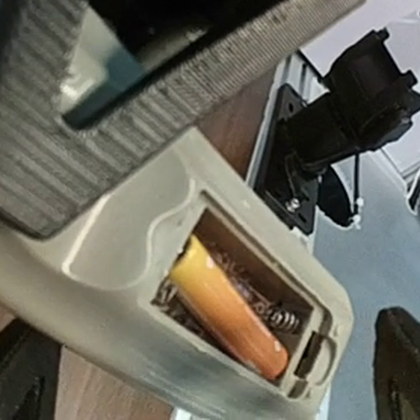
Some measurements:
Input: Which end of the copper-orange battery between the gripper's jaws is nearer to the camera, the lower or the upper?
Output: Upper.
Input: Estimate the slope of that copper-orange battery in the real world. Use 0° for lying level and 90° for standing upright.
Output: 10°.
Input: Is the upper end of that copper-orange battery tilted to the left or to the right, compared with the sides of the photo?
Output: Left.
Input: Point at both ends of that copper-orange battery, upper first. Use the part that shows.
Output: <174, 249> and <280, 375>
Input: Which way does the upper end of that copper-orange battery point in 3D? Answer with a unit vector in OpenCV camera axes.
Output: x=-0.54, y=-0.75, z=-0.39
